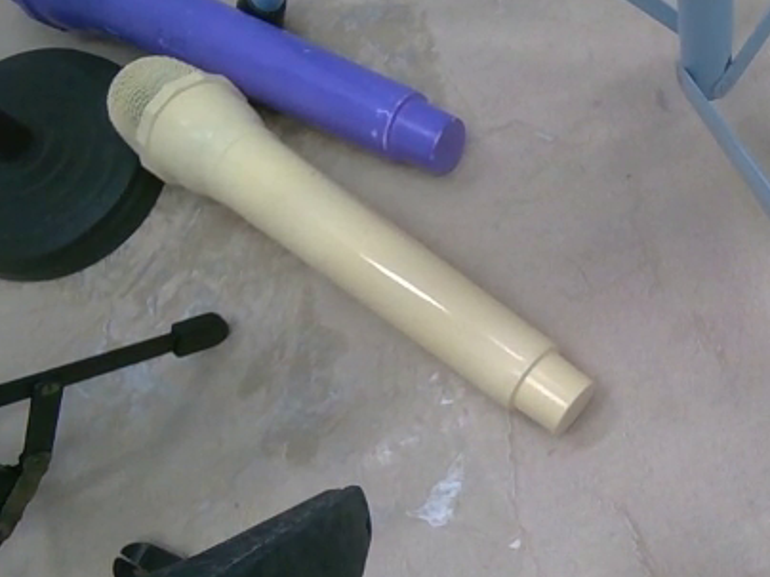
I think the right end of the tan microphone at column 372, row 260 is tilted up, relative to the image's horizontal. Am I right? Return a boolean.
False
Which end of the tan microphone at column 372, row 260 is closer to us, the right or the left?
Right
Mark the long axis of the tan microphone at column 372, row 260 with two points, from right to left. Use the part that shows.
column 578, row 415 and column 121, row 71
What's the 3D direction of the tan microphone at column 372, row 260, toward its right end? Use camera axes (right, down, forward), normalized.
x=0.71, y=0.56, z=-0.43
